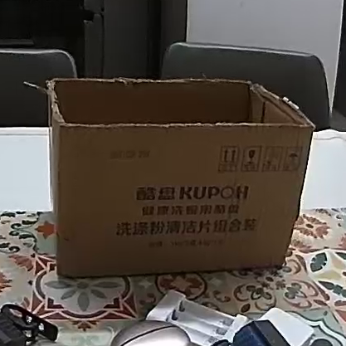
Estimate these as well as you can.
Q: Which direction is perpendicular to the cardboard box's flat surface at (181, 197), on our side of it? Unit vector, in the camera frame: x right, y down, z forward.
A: x=0.24, y=0.44, z=-0.87
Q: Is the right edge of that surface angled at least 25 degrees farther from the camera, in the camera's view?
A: No.
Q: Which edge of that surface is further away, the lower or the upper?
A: Lower.
